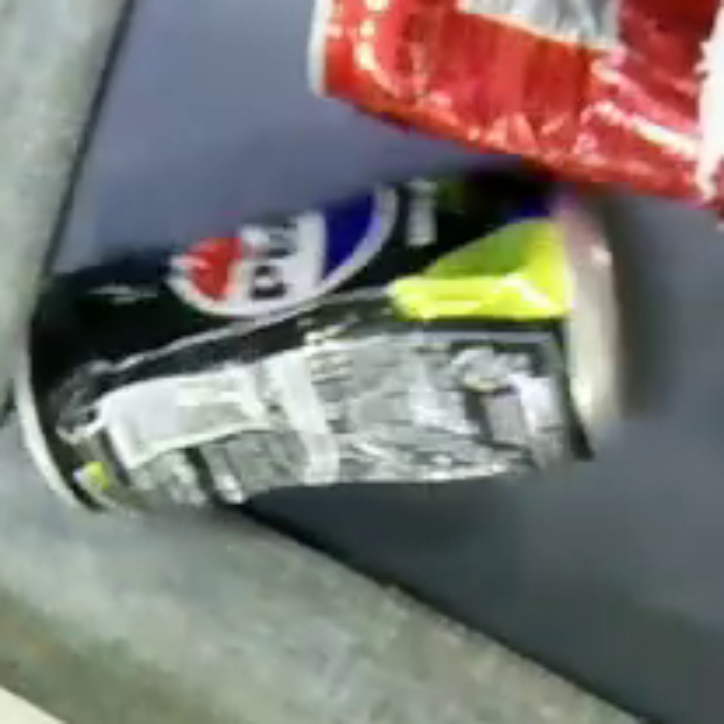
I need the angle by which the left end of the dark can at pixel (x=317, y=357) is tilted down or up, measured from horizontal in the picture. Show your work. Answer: Ends: left (x=19, y=419); right (x=616, y=300)
Result: Down by 11 degrees.
